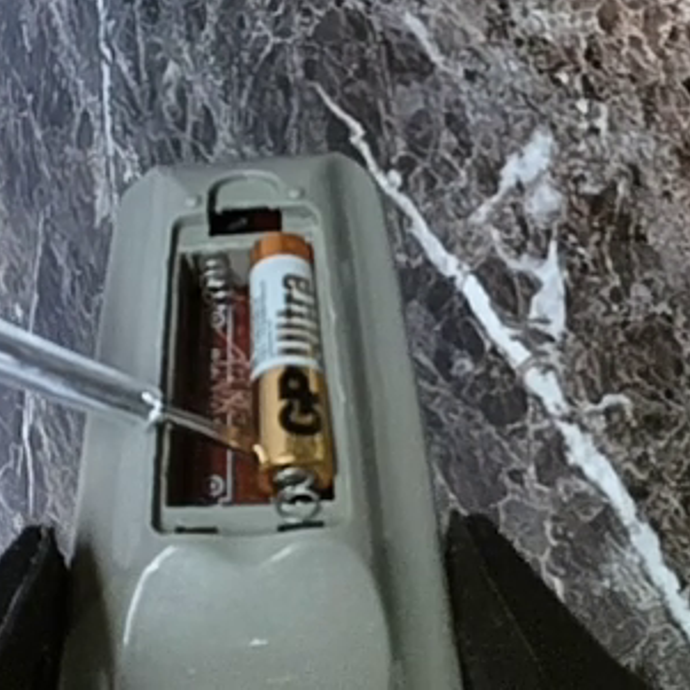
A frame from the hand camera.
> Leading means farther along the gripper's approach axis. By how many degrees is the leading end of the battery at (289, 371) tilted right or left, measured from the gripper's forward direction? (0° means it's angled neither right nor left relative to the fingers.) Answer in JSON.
{"direction": "left", "degrees": 1}
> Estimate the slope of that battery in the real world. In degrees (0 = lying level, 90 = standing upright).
27 deg
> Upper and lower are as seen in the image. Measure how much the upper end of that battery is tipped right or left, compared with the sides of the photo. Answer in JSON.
{"direction": "left", "degrees": 3}
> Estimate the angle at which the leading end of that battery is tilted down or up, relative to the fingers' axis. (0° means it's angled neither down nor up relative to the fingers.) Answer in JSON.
{"direction": "up", "degrees": 17}
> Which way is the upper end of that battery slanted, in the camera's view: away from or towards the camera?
Away
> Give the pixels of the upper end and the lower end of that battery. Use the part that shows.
(281, 233) and (297, 509)
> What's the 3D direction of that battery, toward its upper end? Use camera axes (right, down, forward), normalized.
(-0.10, -0.82, 0.56)
